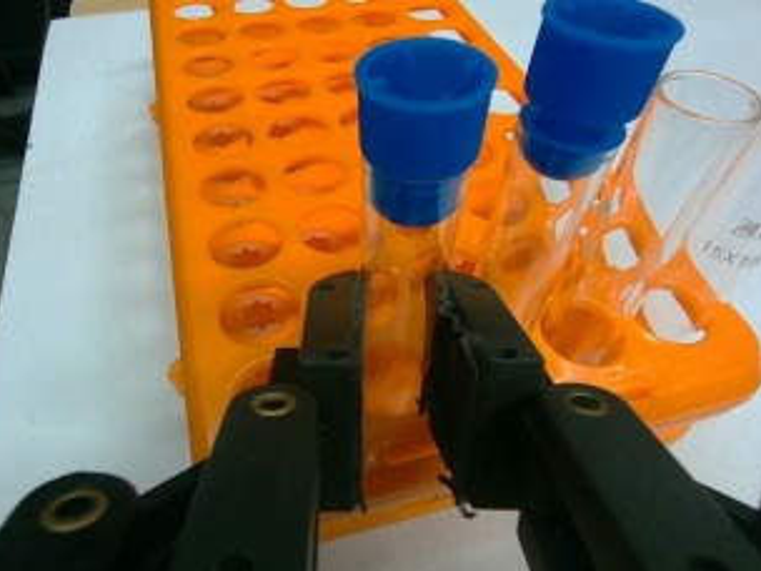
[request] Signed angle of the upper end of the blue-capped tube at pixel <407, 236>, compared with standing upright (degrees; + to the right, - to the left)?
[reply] -1
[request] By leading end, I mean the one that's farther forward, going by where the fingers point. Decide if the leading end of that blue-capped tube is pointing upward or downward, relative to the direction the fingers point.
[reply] downward
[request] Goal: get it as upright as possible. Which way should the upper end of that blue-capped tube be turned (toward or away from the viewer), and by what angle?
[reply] turn it 2° toward the viewer
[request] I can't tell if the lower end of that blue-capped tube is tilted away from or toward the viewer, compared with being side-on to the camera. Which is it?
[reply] away from the viewer
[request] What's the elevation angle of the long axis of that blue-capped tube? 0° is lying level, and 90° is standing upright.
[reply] 88°
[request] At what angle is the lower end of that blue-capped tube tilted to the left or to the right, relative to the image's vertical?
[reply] 7° to the left
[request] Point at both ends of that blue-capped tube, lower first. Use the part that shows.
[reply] <386, 418> and <430, 39>
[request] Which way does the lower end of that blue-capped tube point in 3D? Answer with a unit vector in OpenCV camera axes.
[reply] (-0.05, 0.67, 0.74)
